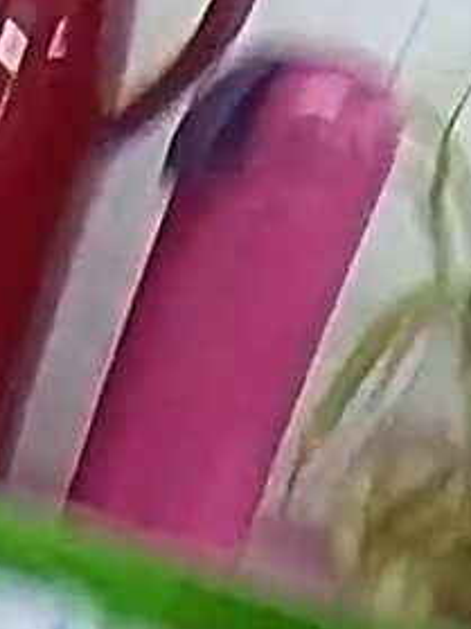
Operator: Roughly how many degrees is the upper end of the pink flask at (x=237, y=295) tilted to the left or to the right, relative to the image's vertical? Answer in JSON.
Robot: {"direction": "right", "degrees": 20}
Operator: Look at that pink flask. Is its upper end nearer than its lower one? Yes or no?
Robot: yes
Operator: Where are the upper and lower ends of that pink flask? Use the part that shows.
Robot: (x=331, y=53) and (x=154, y=543)
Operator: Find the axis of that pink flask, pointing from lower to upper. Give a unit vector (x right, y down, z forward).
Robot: x=0.30, y=-0.94, z=-0.17
